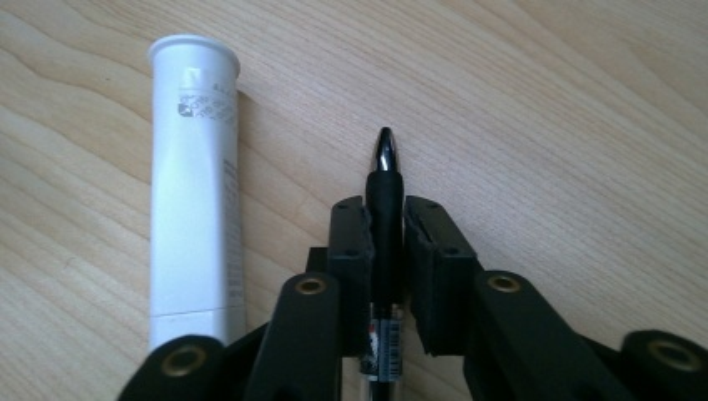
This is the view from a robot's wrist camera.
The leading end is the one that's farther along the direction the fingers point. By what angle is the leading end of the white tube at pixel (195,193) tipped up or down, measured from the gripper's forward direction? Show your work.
Ends: upper (198,36); lower (193,348)
Axis, lower to upper (right, down, forward): [-0.08, -0.98, 0.21]
Fingers: [-0.01, -0.31, 0.95]
Result: 60 degrees up

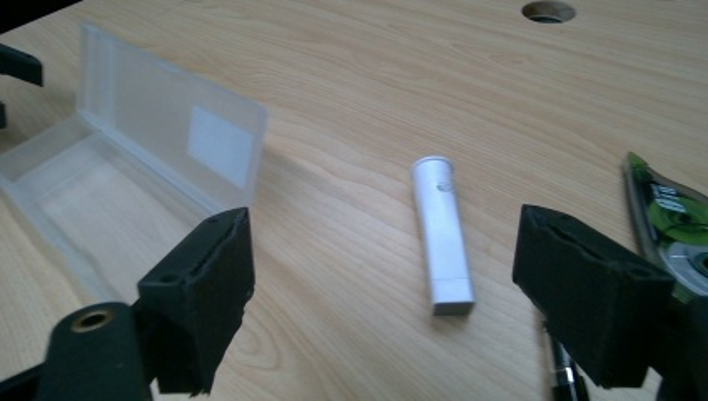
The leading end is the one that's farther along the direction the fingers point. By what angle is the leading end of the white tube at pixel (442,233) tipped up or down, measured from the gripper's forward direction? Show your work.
Ends: upper (427,156); lower (457,315)
Axis, lower to upper (right, down, forward): [-0.02, -0.81, 0.59]
Fingers: [-0.01, -0.31, 0.95]
Result: 36 degrees up

